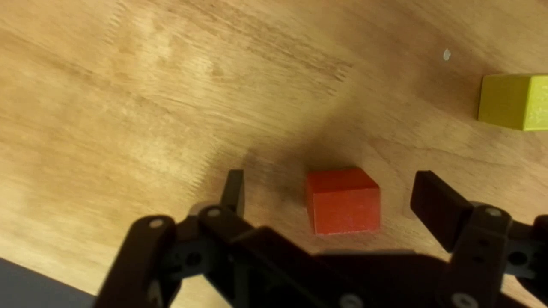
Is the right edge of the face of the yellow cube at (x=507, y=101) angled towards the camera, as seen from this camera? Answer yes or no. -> yes
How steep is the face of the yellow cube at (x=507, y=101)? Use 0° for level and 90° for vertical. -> 88 degrees
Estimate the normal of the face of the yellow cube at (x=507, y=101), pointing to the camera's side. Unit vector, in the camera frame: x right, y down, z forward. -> x=-1.00, y=0.06, z=-0.02
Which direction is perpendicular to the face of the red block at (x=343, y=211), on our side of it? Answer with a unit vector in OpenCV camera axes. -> x=-0.01, y=0.22, z=-0.98
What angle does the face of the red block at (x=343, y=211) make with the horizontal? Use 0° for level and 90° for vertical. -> 2 degrees
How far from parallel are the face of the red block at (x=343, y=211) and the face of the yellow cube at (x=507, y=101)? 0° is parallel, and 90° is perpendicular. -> 87 degrees
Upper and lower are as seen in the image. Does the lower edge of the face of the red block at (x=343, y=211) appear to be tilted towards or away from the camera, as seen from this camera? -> away from the camera
